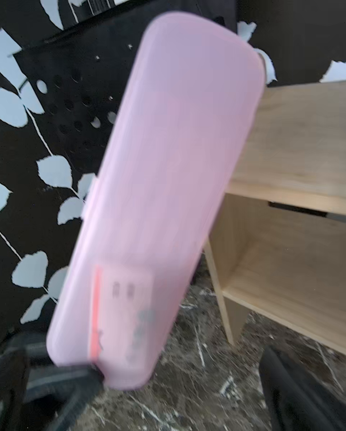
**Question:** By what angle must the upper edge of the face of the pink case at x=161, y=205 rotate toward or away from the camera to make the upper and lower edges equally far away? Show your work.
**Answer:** Normal (right, down, forward): (0.22, 0.27, -0.94)
Result: Turn it 14 deg away from the camera

